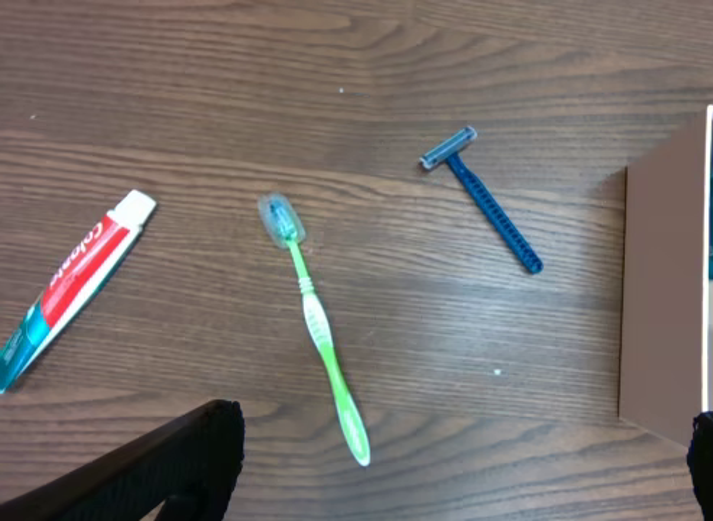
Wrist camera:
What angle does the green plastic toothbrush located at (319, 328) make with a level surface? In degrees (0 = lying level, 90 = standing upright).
1°.

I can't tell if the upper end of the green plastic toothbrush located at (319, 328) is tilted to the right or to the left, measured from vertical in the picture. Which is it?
To the left.

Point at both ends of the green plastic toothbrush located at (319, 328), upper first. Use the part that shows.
(275, 192) and (365, 465)

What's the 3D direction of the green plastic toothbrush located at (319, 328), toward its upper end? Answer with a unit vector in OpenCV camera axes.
(-0.31, -0.94, 0.16)

